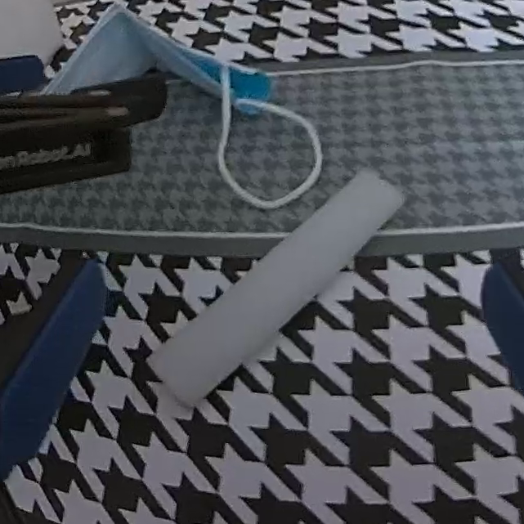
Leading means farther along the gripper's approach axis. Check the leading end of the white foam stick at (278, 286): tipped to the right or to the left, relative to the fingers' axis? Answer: to the right
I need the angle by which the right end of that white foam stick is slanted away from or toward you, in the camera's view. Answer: 16° away from me
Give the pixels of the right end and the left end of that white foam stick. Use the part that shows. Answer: (387, 180) and (165, 386)
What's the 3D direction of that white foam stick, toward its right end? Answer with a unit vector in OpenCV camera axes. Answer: (0.71, -0.65, 0.26)
